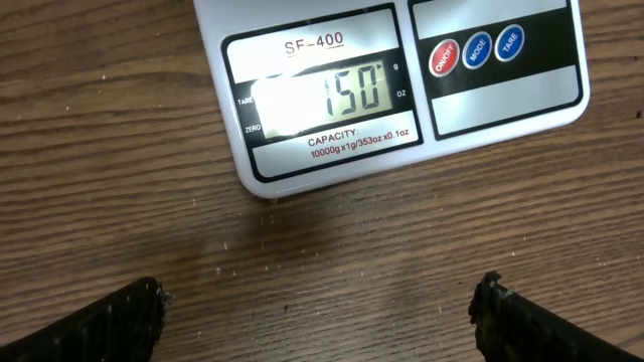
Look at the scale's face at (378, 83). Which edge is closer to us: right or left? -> Left.
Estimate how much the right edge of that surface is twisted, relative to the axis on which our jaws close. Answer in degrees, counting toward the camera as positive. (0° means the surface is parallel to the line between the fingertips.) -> -6
